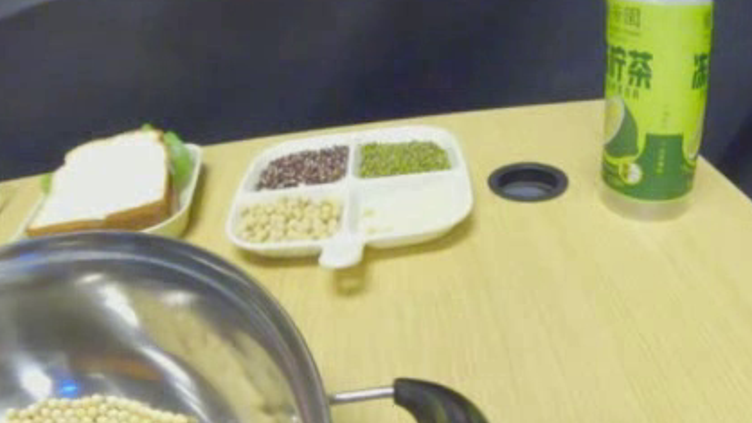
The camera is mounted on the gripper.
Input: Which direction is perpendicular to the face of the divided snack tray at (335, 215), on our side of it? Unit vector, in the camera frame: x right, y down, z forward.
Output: [-0.13, -0.84, -0.52]
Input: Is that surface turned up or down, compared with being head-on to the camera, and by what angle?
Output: 58° up.
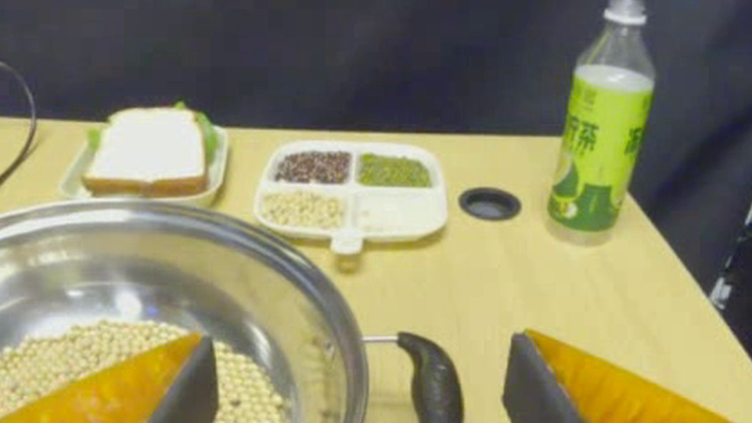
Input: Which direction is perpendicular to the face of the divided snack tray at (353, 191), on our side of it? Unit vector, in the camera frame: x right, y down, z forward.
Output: [0.04, -0.81, -0.58]
